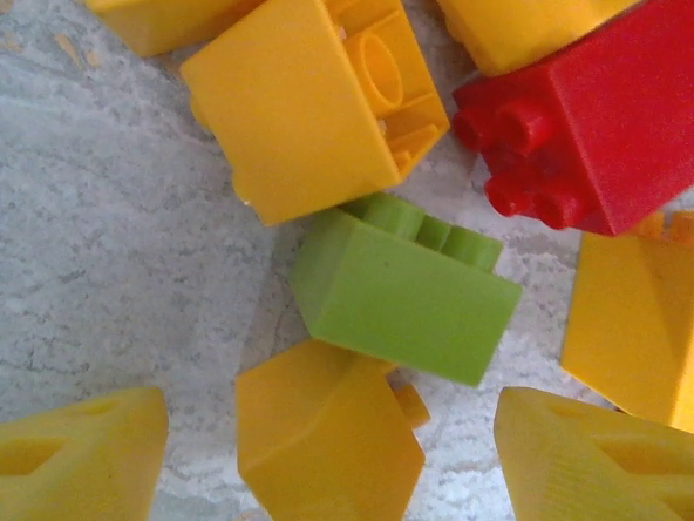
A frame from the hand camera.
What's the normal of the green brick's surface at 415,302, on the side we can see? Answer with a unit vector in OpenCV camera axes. [0.22, 0.21, -0.95]
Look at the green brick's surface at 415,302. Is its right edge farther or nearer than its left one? farther
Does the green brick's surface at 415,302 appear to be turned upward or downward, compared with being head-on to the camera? down
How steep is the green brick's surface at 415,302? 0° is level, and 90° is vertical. 2 degrees
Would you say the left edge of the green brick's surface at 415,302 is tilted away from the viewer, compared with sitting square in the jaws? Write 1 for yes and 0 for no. 0
